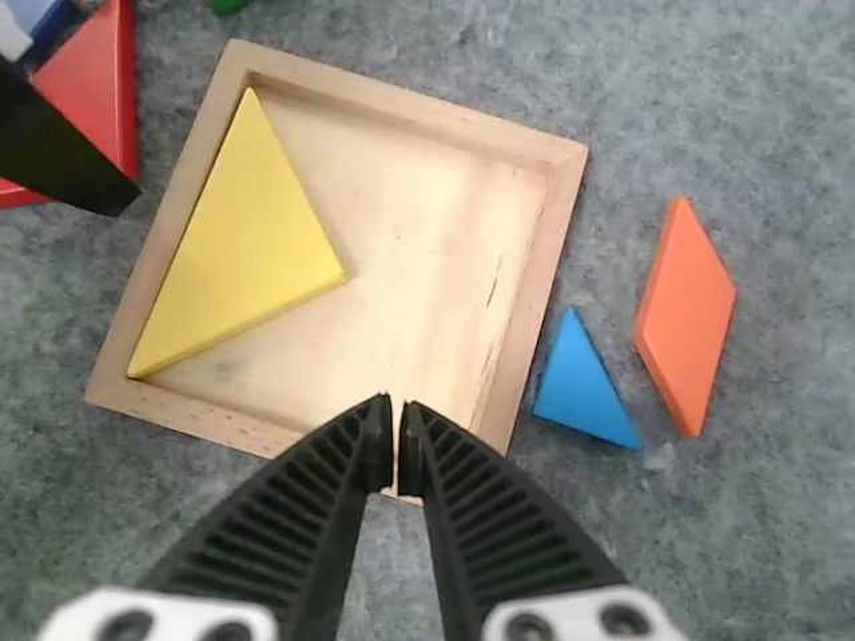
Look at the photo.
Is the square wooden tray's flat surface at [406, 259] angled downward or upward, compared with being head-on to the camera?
up

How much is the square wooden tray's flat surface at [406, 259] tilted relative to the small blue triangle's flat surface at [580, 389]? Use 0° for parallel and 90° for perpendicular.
1°

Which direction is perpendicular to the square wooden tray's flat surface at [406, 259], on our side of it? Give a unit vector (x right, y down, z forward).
x=0.03, y=-0.17, z=-0.99

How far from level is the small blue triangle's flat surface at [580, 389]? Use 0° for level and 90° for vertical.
2°

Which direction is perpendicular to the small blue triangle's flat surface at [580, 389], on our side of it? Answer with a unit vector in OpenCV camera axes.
x=0.00, y=-0.15, z=-0.99

